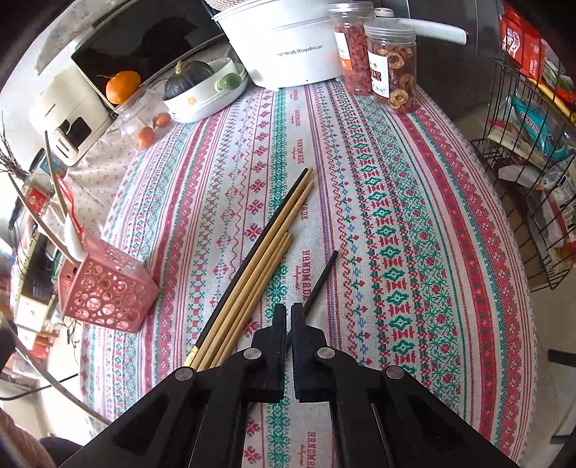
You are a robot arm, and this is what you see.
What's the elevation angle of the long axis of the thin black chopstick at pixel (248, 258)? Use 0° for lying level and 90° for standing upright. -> 3°.
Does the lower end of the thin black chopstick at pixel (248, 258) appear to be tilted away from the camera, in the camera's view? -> No.
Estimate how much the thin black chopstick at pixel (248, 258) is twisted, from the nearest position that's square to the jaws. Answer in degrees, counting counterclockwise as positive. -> -33
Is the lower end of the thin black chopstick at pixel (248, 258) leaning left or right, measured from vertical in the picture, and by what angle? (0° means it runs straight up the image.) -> Left by 32°.
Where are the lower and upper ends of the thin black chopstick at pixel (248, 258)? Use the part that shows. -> (194, 350) and (307, 168)
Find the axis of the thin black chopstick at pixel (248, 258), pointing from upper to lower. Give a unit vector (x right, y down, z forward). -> x=-0.49, y=0.81, z=-0.33
